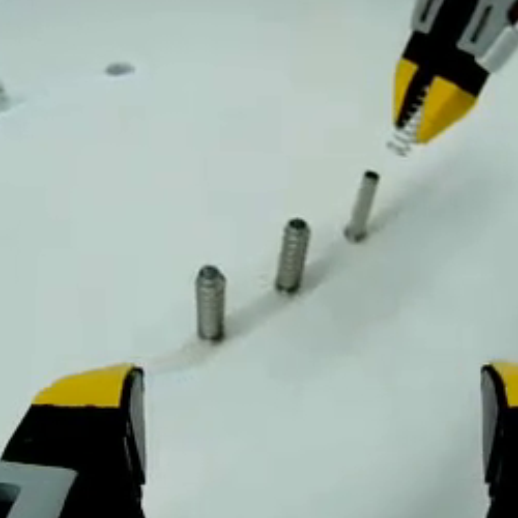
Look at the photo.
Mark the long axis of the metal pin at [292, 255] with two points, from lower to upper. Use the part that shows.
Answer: [286, 292] and [299, 218]
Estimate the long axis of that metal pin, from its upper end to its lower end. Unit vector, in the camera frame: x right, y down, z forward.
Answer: [-0.07, 0.68, 0.73]
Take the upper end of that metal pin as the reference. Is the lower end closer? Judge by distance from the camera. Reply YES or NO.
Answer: NO
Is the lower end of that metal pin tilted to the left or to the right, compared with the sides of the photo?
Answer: Left.
